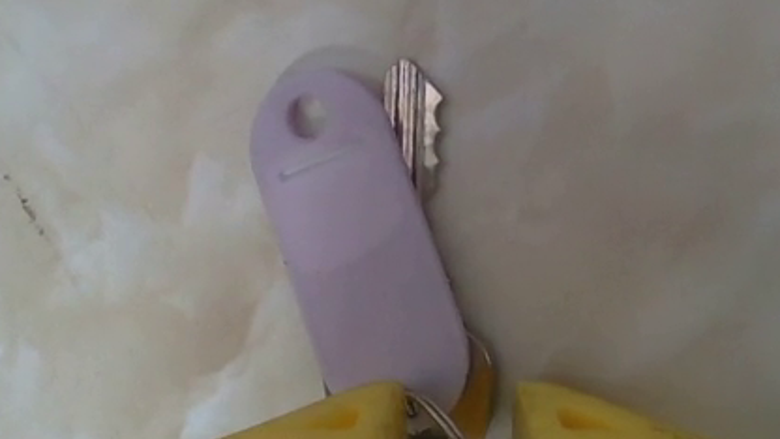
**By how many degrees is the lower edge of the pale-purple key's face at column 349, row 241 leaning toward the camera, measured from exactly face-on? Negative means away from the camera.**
-14

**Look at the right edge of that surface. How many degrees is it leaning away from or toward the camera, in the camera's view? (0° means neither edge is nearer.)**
28° toward

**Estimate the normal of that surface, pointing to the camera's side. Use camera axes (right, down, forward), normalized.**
[-0.42, 0.19, -0.89]

